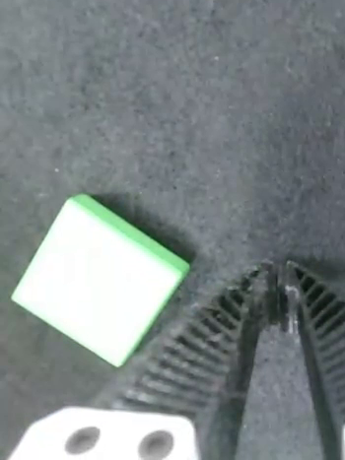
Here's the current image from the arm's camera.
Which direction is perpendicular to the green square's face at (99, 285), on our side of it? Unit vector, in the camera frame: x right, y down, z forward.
(-0.34, 0.25, -0.91)
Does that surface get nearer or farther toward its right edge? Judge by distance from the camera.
nearer
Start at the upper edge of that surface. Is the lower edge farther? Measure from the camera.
yes
